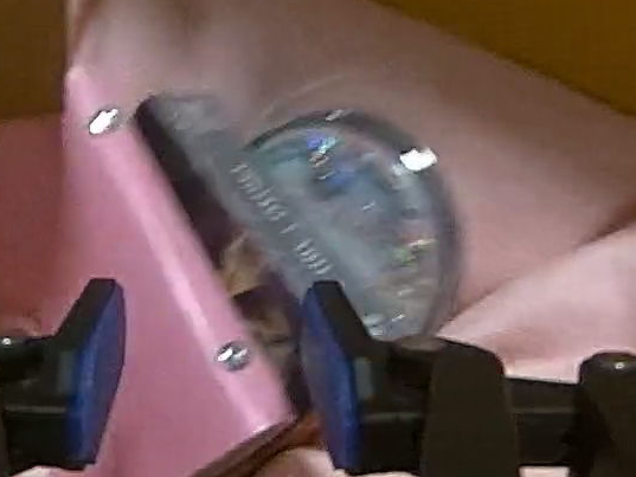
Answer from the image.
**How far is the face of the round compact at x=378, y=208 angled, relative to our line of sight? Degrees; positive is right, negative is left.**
-5

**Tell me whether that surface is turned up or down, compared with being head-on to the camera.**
up

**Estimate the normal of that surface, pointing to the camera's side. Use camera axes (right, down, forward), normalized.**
[-0.14, -0.22, -0.97]

